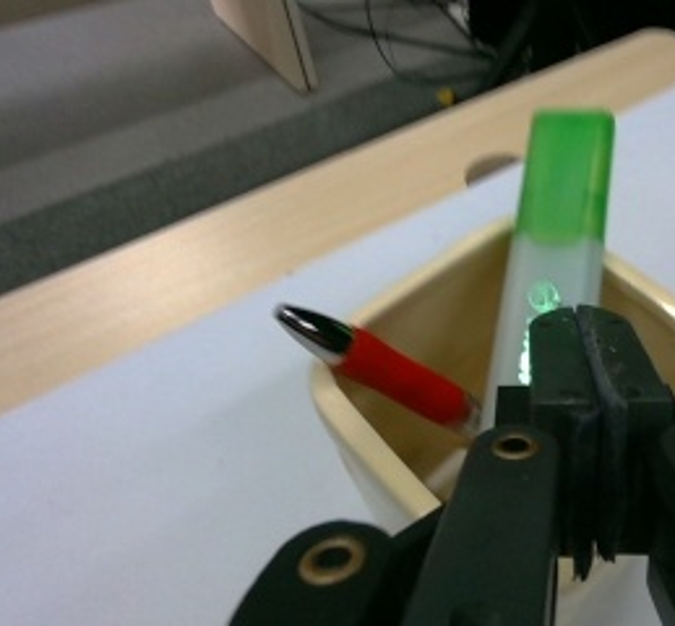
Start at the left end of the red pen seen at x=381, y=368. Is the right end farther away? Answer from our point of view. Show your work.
Ends: right x=481, y=421; left x=276, y=311
Axis, left to right (right, down, forward): (0.79, 0.48, 0.37)
Result: yes
